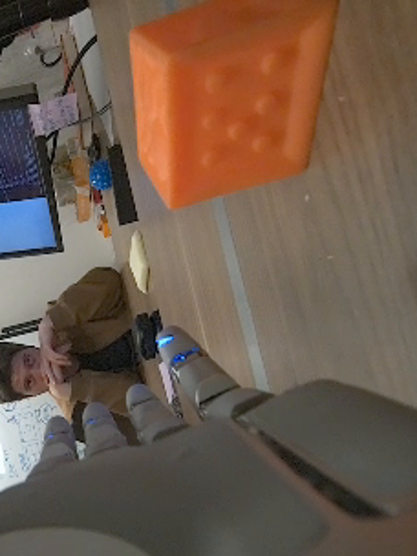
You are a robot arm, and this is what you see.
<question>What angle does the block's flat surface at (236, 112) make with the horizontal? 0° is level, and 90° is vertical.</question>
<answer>89 degrees</answer>
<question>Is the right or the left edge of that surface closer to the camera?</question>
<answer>Left</answer>
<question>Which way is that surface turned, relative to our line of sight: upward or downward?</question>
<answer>Down</answer>
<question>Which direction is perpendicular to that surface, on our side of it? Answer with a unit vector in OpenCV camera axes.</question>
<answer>[0.37, 0.53, -0.76]</answer>
